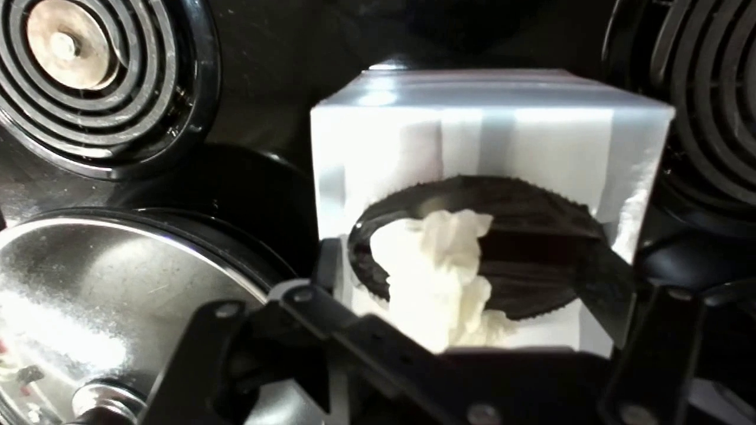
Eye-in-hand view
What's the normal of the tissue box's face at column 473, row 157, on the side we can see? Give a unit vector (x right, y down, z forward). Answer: x=-0.09, y=0.42, z=-0.90
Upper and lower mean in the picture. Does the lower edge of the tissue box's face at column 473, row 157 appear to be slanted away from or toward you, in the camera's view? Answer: Away.
